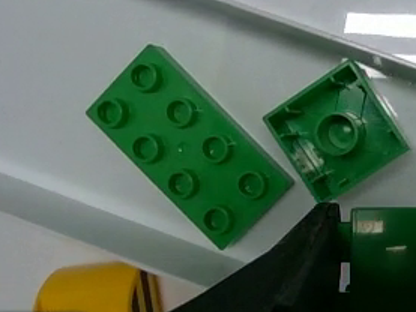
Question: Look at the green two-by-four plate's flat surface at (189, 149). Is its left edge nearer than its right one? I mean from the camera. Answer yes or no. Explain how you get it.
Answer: Normal (right, down, forward): (-0.35, 0.05, -0.93)
Result: No

